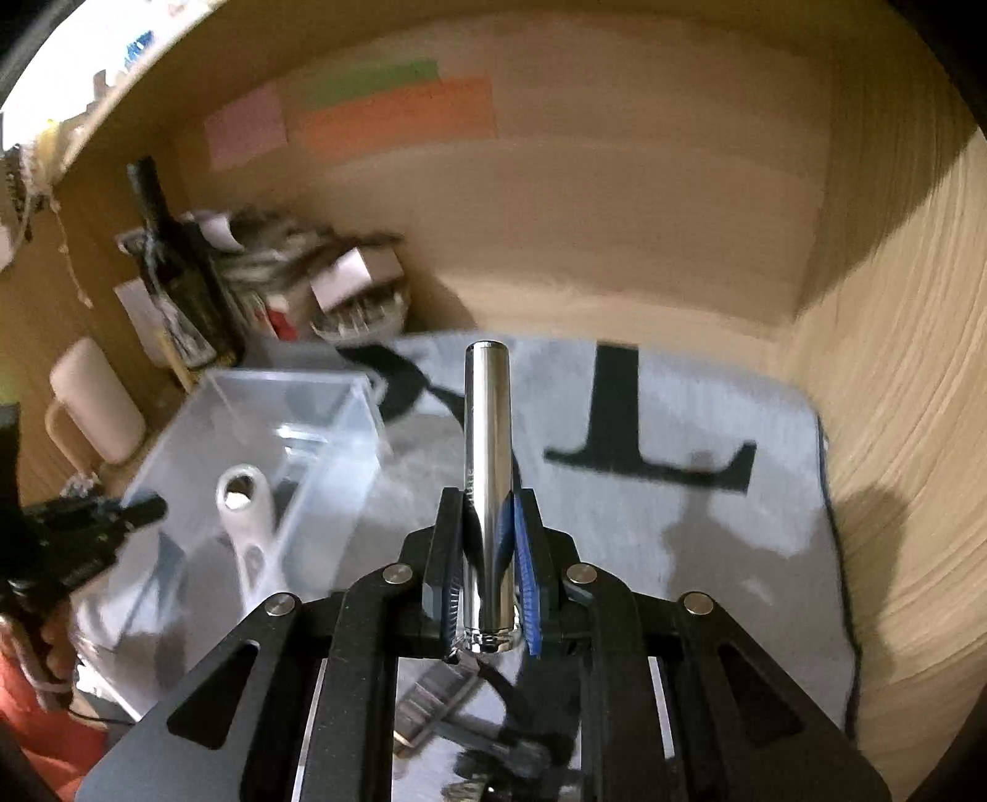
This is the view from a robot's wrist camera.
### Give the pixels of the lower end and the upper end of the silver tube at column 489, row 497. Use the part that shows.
column 488, row 651 and column 489, row 341

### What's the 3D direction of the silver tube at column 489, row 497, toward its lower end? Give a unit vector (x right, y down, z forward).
(0.00, 0.91, -0.42)

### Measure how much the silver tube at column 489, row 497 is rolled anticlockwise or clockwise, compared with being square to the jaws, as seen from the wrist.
0 degrees

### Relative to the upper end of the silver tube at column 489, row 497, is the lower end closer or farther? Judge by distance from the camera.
closer

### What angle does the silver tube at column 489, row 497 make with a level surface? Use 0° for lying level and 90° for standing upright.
21 degrees

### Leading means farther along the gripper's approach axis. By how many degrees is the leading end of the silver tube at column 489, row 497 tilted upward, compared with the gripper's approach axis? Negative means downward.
51

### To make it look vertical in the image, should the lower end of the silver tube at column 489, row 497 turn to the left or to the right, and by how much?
0 degrees

